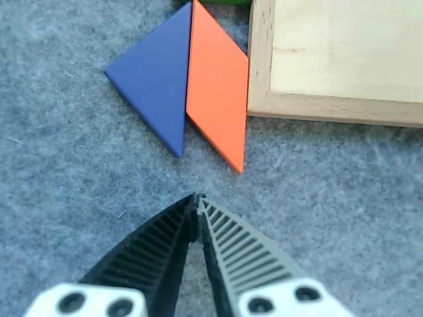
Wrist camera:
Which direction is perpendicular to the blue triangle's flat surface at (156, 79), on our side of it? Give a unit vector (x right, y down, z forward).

(0.08, -0.04, -1.00)

